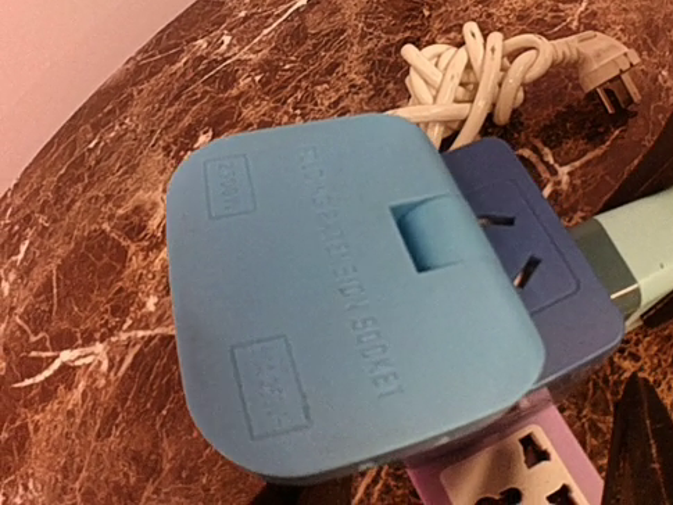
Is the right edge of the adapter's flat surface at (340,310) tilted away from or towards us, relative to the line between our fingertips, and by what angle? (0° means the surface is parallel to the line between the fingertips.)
Away by 11°.
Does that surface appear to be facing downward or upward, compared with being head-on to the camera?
Up.
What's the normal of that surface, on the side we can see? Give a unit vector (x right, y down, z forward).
(0.01, -0.53, -0.85)
